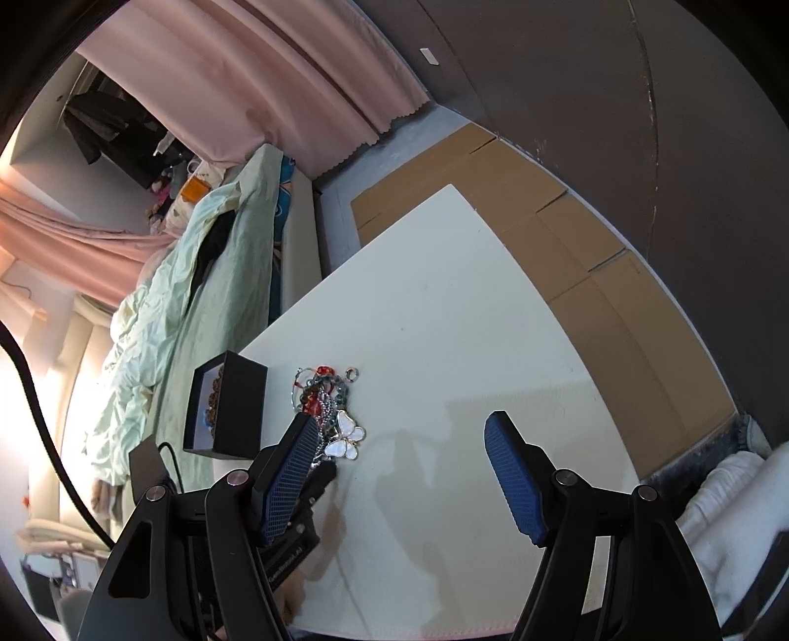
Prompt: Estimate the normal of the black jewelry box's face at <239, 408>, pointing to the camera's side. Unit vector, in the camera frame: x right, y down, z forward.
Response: x=0.84, y=-0.32, z=-0.44

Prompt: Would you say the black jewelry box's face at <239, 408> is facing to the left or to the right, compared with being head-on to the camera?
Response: right

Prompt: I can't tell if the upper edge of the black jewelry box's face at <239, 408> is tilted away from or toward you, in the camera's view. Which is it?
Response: away

